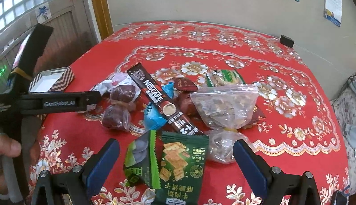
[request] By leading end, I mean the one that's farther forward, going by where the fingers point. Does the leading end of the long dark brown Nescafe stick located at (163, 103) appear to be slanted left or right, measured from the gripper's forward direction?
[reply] left
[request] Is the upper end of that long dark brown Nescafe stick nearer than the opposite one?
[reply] no
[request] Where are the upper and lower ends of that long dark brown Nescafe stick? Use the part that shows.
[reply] (132, 66) and (195, 140)
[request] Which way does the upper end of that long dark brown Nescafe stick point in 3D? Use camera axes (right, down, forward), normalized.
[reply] x=-0.63, y=-0.69, z=0.35
